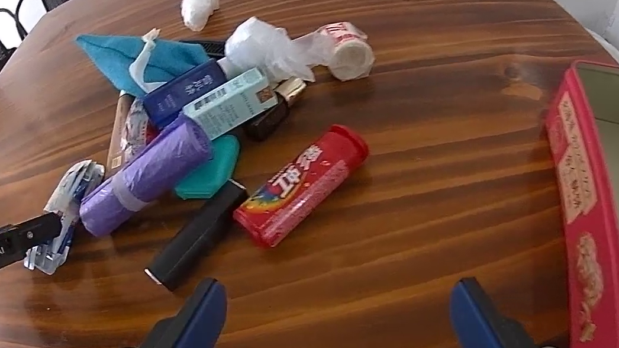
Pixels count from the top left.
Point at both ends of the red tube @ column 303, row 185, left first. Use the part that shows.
column 250, row 237 and column 357, row 133
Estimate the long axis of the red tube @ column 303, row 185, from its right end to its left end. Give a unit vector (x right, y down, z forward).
[-0.68, 0.65, -0.32]
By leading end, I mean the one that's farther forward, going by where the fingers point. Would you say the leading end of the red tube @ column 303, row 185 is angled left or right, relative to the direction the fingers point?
right
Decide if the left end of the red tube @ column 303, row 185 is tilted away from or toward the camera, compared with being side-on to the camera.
toward
